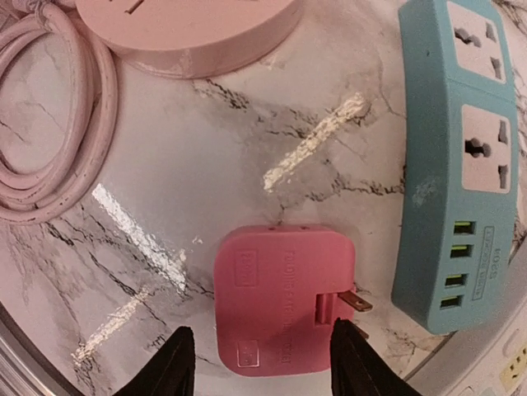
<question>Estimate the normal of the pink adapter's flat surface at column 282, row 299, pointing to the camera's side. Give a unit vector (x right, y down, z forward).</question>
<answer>(0.07, 0.06, -1.00)</answer>
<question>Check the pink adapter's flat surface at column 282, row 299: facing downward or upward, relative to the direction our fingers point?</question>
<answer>up</answer>
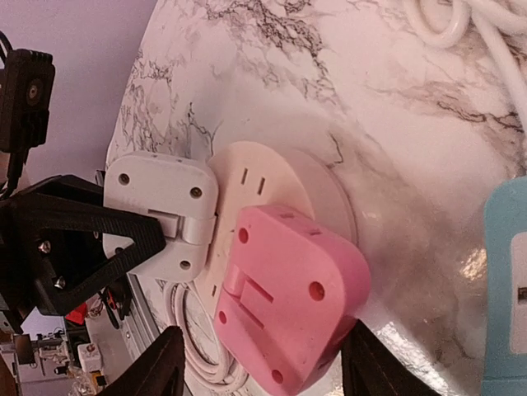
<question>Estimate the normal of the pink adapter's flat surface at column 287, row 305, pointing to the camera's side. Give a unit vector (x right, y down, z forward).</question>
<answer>(-0.74, 0.00, -0.67)</answer>
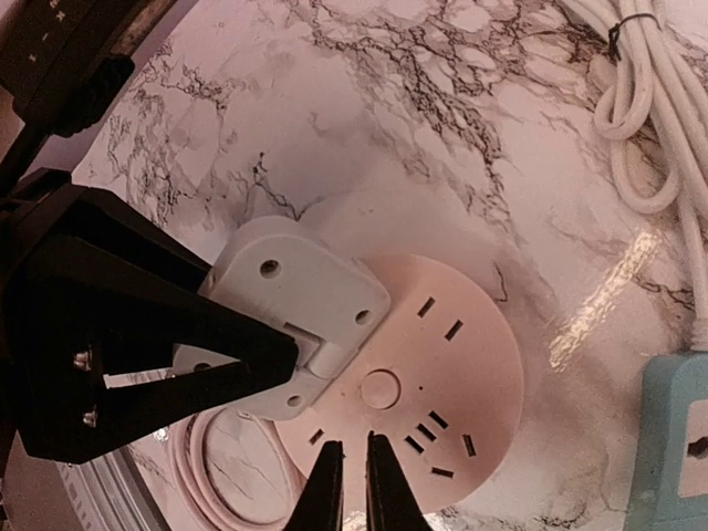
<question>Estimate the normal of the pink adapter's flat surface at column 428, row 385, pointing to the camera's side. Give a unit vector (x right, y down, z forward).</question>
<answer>(-0.41, -0.19, -0.89)</answer>
